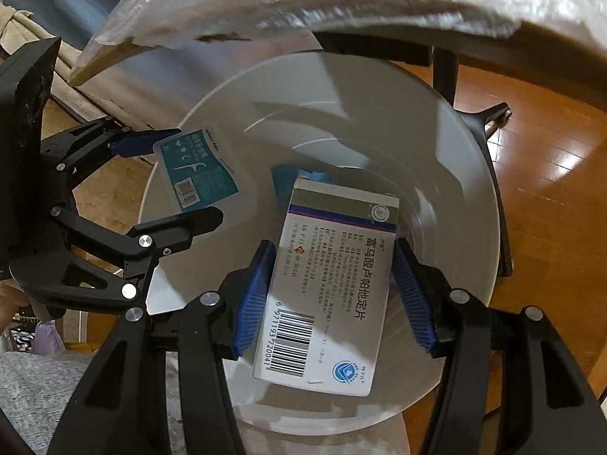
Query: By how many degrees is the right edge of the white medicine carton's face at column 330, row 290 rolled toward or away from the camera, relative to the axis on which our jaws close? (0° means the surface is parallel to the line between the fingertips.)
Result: 7 deg away
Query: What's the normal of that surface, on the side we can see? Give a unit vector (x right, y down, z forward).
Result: [0.02, -0.32, -0.95]
